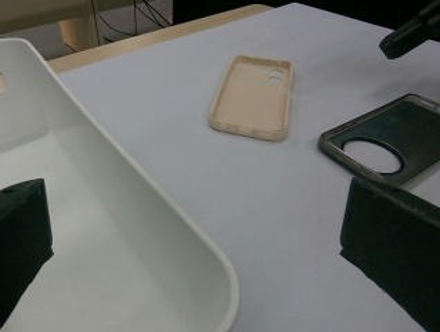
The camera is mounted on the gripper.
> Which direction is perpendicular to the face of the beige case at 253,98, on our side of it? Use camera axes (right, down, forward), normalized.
[0.12, -0.71, -0.69]
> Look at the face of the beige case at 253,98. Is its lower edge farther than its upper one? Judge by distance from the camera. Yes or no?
no
